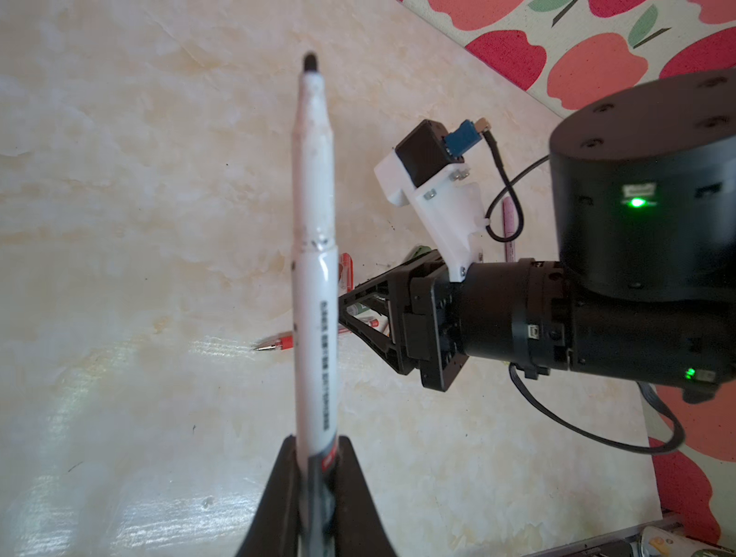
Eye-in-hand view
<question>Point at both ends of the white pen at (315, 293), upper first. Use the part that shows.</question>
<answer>(312, 53) and (319, 556)</answer>
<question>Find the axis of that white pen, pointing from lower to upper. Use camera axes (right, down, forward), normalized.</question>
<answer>[0.02, -0.98, -0.20]</answer>
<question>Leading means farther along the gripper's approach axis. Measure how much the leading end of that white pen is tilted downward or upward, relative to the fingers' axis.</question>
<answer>74° upward</answer>
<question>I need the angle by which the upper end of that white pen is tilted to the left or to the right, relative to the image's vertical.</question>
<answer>1° to the left</answer>
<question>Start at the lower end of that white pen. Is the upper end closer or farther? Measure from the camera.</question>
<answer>closer</answer>
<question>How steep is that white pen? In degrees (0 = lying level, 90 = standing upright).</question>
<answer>21°</answer>
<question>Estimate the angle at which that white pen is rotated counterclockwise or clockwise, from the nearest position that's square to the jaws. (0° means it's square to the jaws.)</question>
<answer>1° counterclockwise</answer>
